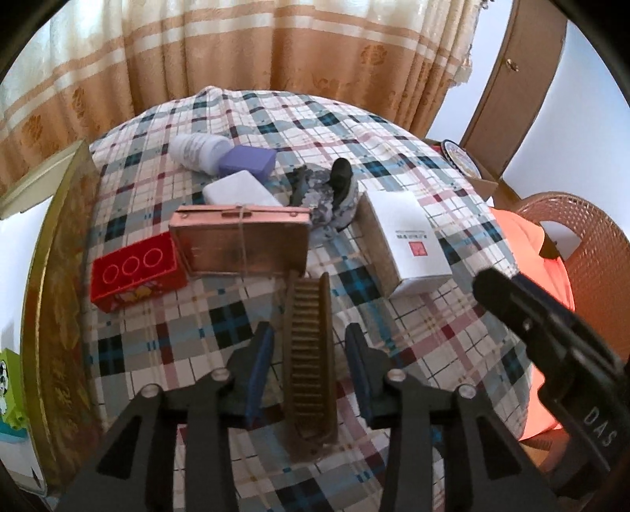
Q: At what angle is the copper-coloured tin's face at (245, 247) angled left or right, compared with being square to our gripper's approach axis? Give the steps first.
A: Normal (right, down, forward): [0.09, 0.72, -0.69]
Fingers: [-0.04, -0.21, 0.98]
Result: 5° right
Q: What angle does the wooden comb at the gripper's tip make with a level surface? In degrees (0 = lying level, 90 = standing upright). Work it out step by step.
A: Ends: upper (305, 273); lower (313, 444)
Axis, lower to upper (right, down, forward): [-0.06, -0.74, 0.67]
Up: [0.11, -0.55, -0.83]
Result: 9°
